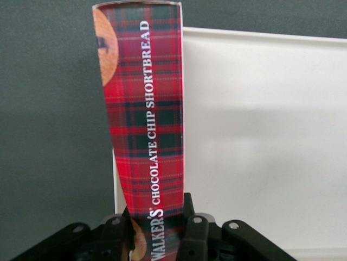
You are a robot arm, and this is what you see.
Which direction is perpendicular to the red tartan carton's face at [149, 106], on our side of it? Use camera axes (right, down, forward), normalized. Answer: (0.06, 0.33, -0.94)
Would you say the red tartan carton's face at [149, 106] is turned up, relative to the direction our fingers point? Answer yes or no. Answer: no
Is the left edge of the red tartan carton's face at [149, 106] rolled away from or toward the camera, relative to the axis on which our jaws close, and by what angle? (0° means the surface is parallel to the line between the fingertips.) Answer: toward by 4 deg
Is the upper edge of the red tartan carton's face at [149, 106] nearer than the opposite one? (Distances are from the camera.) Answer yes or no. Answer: yes
